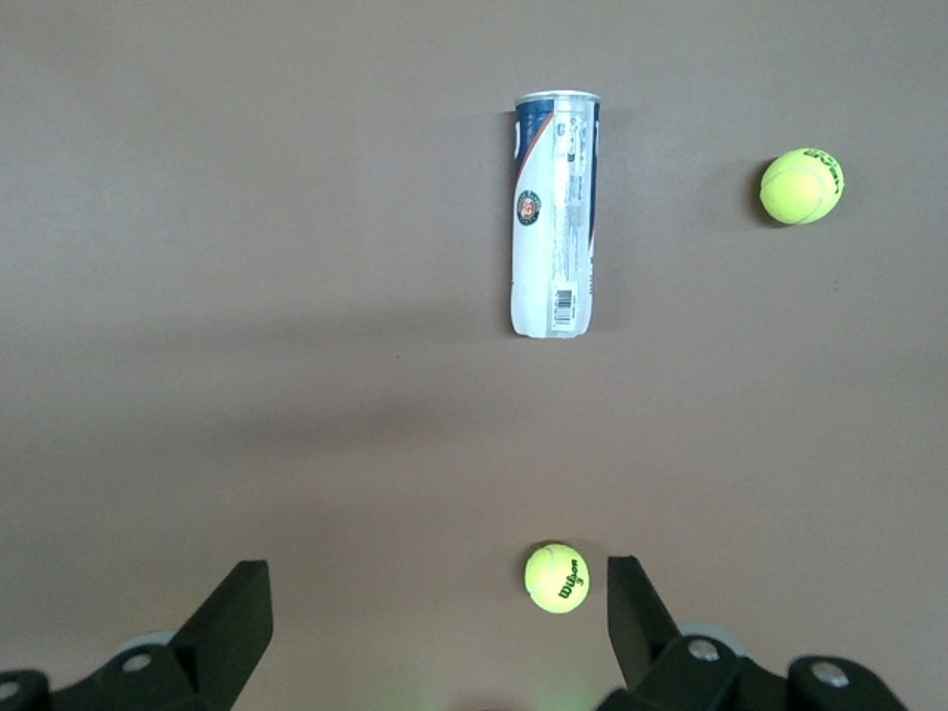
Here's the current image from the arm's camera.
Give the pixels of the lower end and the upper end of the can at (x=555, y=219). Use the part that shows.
(x=550, y=337) and (x=560, y=91)

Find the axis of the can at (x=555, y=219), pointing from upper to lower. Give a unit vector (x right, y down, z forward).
[-0.01, 0.97, 0.22]

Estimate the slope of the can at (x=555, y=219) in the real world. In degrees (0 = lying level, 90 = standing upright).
0 degrees

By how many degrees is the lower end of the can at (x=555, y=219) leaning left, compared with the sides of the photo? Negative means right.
2

